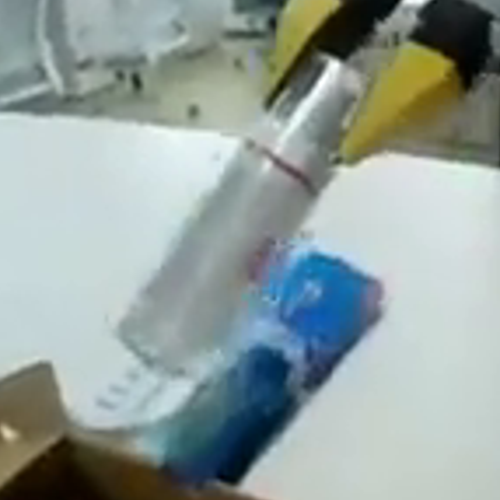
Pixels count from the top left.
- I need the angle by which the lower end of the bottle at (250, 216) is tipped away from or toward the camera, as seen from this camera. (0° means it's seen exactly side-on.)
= away from the camera by 3°
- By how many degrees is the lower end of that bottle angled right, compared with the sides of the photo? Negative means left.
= -32
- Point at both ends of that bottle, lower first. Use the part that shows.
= (156, 368) and (347, 66)
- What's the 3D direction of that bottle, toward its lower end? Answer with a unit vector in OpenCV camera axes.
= x=-0.53, y=0.84, z=0.08
